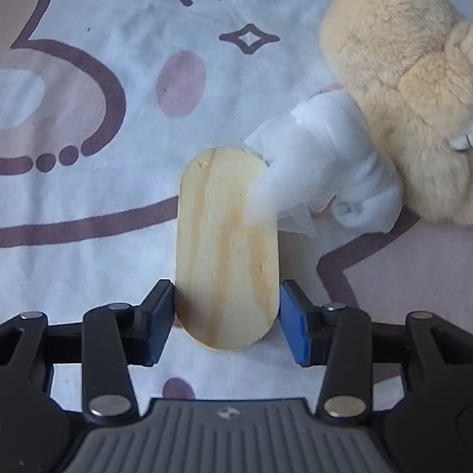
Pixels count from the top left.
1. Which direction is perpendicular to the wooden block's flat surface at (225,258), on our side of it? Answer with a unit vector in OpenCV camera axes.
x=-0.01, y=-0.16, z=-0.99
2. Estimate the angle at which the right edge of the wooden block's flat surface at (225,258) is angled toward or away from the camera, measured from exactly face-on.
toward the camera by 2 degrees
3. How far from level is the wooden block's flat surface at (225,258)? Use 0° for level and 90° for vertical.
8 degrees
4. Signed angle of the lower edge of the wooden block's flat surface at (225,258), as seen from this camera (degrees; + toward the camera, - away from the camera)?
6
